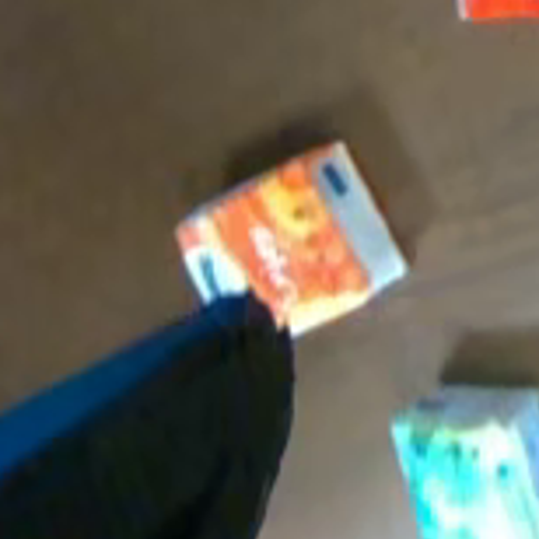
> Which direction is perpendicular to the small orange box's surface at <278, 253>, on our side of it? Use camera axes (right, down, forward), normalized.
[-0.70, 0.38, -0.61]
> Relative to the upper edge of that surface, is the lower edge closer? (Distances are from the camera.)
no
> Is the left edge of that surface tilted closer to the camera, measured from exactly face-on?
no
